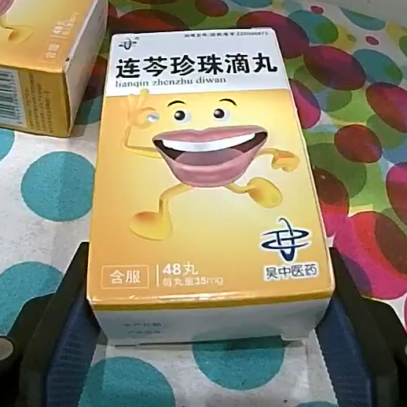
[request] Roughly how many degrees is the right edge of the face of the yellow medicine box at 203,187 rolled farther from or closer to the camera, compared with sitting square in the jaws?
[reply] 1 degree farther
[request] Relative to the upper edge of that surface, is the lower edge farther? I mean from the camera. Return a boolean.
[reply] false
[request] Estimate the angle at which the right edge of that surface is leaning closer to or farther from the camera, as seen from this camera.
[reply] 1 degree farther
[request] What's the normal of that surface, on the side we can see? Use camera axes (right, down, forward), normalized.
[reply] x=0.01, y=-0.50, z=-0.86
